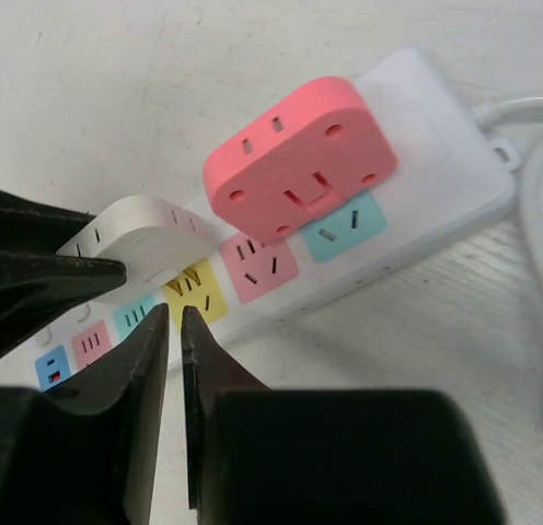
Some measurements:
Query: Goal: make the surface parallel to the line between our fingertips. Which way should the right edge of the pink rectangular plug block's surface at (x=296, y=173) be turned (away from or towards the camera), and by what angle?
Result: turn it towards the camera by 13°
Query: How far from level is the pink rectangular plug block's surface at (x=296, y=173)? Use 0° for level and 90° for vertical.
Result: 78°
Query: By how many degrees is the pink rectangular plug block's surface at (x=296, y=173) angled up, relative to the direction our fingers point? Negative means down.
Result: -8
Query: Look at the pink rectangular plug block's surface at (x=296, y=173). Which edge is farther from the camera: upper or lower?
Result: lower
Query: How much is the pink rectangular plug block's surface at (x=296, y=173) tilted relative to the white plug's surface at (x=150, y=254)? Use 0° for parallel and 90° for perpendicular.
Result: 8°
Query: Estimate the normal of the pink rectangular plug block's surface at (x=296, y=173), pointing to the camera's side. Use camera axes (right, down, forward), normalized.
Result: [0.31, 0.83, -0.47]
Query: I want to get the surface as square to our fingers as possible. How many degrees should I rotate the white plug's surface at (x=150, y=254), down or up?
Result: turn it up by 12°
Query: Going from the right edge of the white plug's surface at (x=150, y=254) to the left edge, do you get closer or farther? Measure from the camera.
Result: closer
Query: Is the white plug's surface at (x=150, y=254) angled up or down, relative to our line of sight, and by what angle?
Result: down by 60°
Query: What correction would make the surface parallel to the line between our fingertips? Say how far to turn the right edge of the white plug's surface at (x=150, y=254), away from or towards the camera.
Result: turn it towards the camera by 20°
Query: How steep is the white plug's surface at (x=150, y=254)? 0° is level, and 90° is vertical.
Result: 85°
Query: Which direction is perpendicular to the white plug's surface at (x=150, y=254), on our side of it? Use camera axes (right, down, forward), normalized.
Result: [0.40, 0.84, -0.37]
